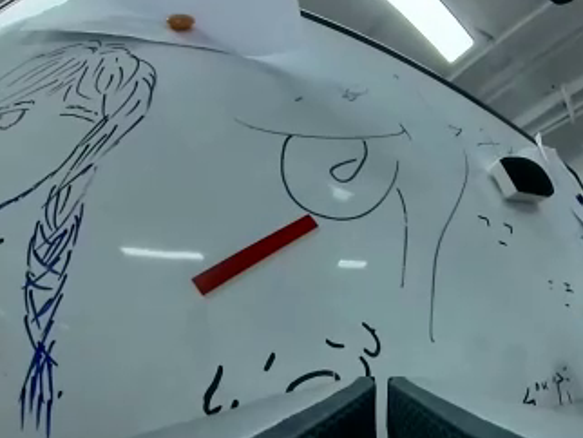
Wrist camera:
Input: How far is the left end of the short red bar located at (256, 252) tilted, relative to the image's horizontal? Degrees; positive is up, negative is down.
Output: -30
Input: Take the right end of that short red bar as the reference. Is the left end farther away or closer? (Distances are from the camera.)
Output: closer
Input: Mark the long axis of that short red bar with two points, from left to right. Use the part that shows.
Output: (197, 288) and (314, 219)
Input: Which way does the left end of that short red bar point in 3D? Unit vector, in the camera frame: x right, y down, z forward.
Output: (-0.76, 0.41, -0.50)
